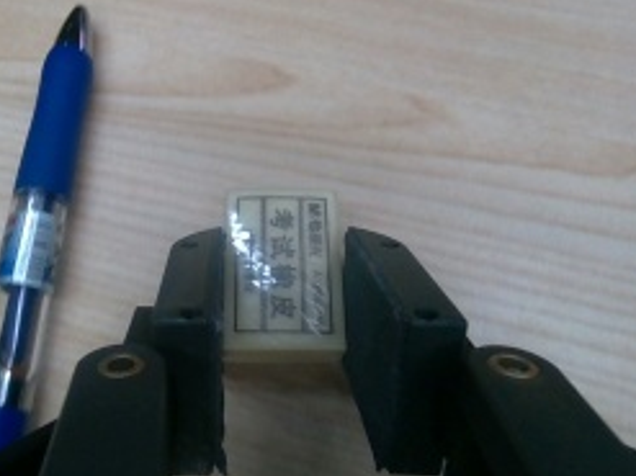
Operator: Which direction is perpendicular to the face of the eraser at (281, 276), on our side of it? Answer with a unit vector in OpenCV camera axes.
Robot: x=0.18, y=-0.38, z=-0.91
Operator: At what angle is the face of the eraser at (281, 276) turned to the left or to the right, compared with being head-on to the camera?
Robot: 8° to the right.
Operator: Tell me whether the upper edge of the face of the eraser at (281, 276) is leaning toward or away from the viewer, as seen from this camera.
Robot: Away from the viewer.
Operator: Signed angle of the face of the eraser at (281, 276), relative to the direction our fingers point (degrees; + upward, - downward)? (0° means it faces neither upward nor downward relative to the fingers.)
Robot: 39
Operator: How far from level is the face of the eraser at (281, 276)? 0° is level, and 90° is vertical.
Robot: 5°.
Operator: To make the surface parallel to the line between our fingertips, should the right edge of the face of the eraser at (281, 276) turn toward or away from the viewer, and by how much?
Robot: Turn it 2° toward the viewer.
